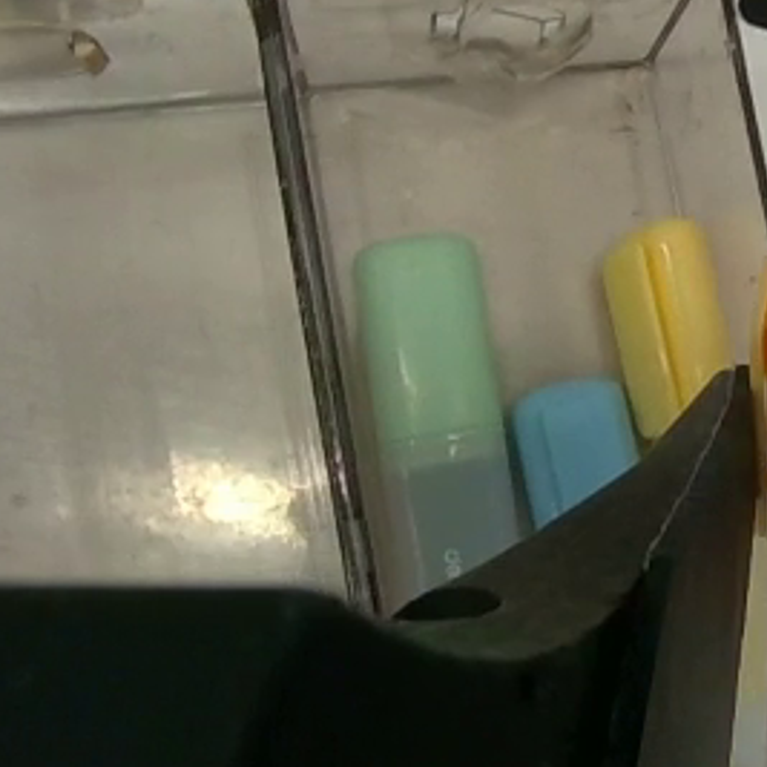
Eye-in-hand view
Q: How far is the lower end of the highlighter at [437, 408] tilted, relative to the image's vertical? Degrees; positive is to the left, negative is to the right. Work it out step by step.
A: Ends: lower [470, 580]; upper [405, 238]
Result: -11
